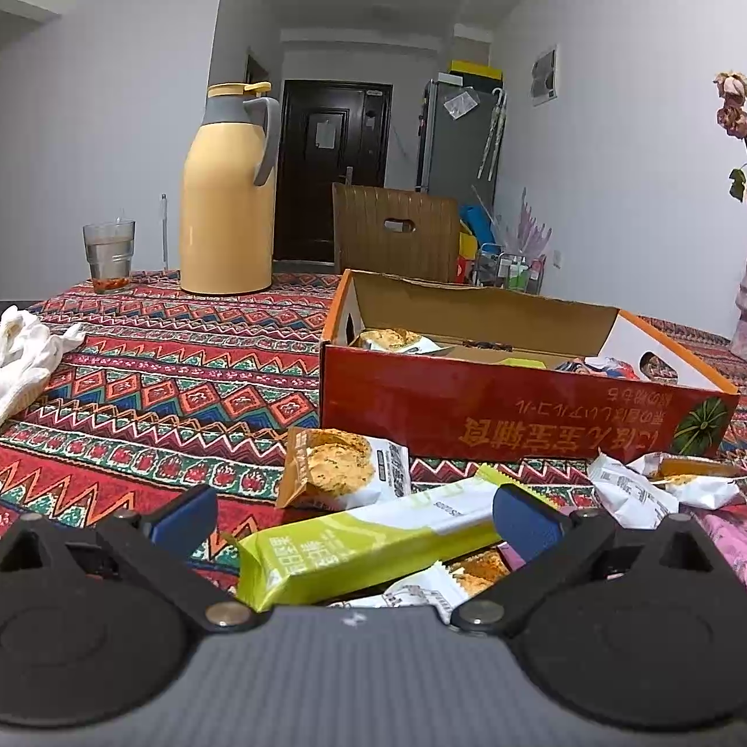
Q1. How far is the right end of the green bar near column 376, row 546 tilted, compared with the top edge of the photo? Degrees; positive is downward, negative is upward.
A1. -16

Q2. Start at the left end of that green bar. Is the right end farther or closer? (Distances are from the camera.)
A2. Farther

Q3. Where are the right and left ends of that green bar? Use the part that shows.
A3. column 516, row 499 and column 233, row 580

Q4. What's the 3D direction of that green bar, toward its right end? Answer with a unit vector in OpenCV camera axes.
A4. [0.88, -0.09, 0.46]

